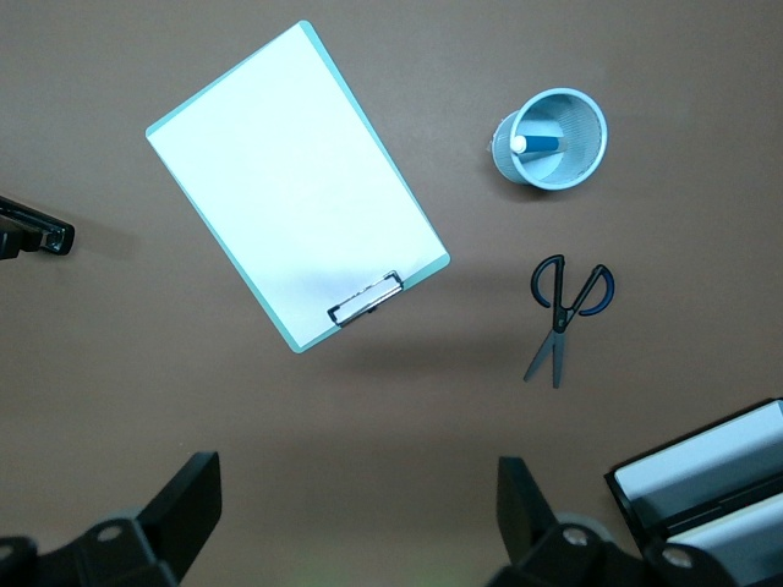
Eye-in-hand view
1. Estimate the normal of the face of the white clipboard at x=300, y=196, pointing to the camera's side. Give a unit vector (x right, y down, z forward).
x=-0.03, y=0.20, z=-0.98
